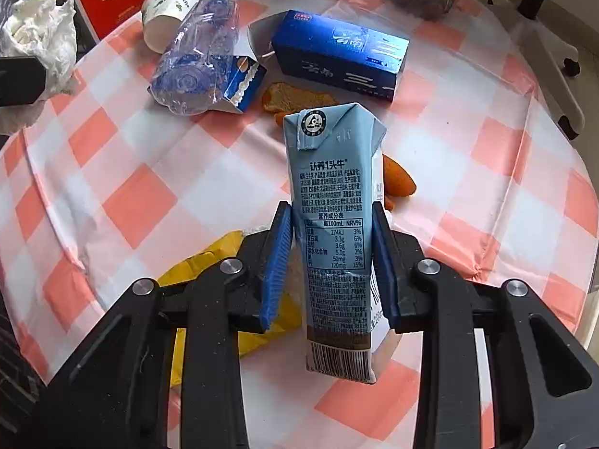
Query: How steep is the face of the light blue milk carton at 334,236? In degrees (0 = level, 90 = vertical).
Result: 30°
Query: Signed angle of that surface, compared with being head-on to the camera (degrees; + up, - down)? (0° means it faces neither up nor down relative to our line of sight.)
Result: -9
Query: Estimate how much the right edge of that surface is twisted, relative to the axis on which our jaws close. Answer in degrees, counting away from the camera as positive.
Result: -18
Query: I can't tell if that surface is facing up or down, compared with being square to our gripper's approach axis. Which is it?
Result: Up
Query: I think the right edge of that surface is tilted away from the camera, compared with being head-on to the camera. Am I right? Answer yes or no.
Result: No
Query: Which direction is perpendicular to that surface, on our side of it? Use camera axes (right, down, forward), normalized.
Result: (-0.40, 0.11, -0.91)
